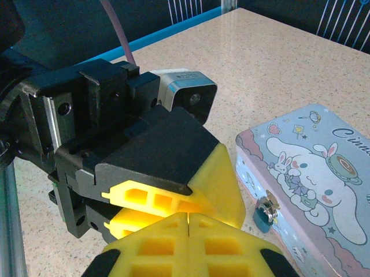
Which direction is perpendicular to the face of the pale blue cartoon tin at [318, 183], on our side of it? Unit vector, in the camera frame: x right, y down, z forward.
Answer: x=-0.13, y=-0.64, z=-0.75
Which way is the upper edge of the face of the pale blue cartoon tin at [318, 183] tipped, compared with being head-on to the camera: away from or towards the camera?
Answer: away
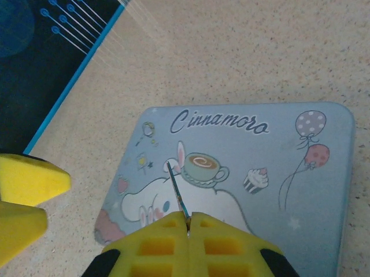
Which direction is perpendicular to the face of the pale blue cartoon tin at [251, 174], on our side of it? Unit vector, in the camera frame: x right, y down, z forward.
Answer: x=-0.57, y=-0.41, z=-0.71
